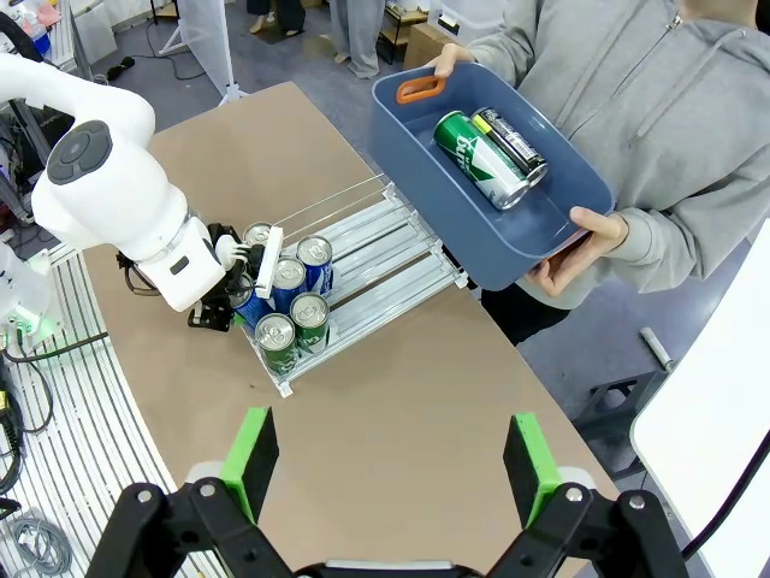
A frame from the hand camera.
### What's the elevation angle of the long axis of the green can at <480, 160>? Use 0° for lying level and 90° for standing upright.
4°.

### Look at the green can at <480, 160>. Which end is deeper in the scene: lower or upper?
Upper.

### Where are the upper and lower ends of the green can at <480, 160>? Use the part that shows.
<441, 119> and <518, 202>

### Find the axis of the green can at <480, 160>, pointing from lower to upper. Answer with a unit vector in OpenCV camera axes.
(-0.59, -0.78, 0.21)

